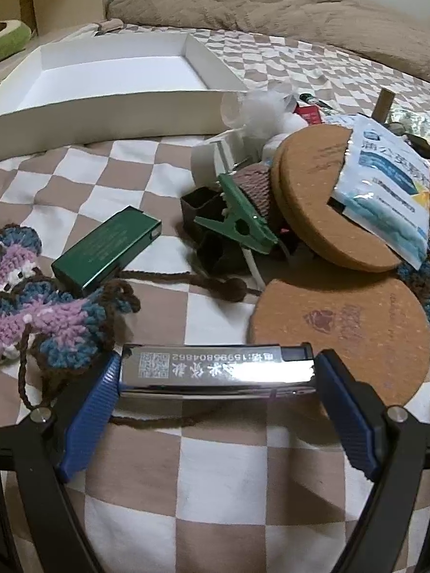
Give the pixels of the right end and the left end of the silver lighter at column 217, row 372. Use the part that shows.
column 314, row 369 and column 121, row 369
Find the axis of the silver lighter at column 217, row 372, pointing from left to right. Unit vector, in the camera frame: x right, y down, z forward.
(1.00, 0.01, 0.04)
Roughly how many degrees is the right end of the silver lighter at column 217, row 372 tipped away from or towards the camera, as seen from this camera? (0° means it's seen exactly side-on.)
3 degrees away
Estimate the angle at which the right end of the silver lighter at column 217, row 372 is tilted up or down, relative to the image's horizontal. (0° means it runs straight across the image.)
0 degrees
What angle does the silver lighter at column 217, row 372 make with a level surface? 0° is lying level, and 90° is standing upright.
5 degrees
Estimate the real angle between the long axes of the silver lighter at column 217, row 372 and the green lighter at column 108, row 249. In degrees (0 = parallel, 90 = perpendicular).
58 degrees
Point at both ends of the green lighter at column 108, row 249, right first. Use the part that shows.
column 155, row 213 and column 62, row 286
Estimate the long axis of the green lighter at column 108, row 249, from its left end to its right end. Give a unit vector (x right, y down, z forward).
(0.52, -0.61, 0.60)
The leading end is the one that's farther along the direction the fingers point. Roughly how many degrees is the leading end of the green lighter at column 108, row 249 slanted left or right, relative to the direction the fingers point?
35 degrees right
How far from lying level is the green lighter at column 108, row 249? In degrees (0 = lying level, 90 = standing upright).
6 degrees
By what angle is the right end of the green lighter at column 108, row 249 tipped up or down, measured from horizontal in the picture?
38 degrees up
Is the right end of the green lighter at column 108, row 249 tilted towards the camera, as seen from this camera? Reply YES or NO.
NO
